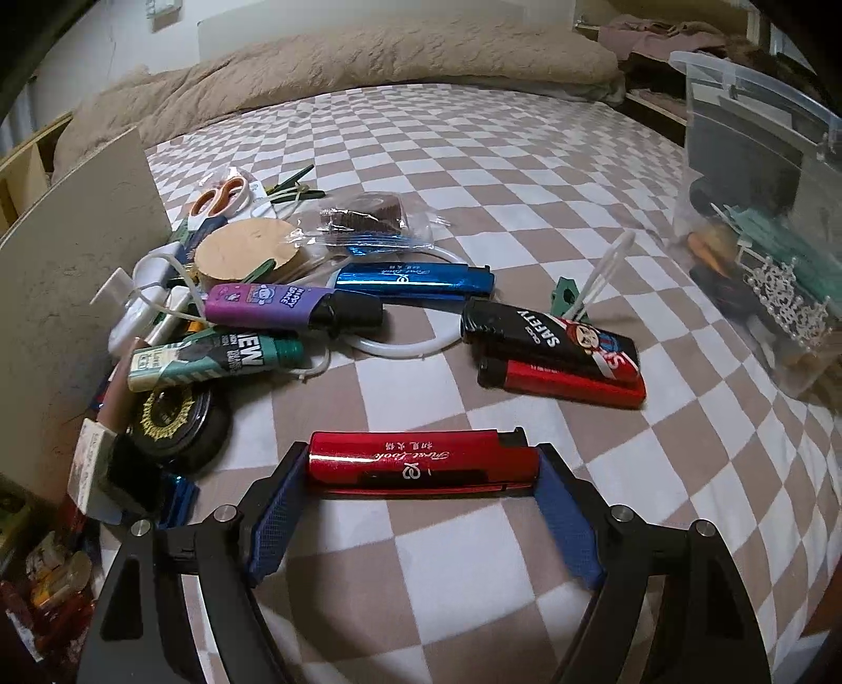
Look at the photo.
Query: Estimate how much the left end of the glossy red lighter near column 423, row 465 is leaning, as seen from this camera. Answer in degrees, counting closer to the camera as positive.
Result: 1
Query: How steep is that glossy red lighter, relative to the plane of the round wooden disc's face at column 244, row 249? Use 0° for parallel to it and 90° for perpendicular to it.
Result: 13 degrees
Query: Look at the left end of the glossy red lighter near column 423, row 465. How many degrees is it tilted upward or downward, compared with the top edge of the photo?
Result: down by 2 degrees
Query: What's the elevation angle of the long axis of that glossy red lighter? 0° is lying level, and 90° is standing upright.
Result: 1 degree
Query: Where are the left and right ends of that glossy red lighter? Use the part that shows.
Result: column 308, row 463 and column 538, row 457
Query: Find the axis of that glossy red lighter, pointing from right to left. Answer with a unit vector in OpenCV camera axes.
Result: (-1.00, 0.02, -0.01)
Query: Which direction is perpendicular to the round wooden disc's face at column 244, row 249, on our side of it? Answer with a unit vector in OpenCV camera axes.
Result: (0.22, -0.64, -0.74)
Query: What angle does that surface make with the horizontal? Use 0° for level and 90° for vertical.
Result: 13 degrees
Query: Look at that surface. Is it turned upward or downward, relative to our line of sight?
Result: up
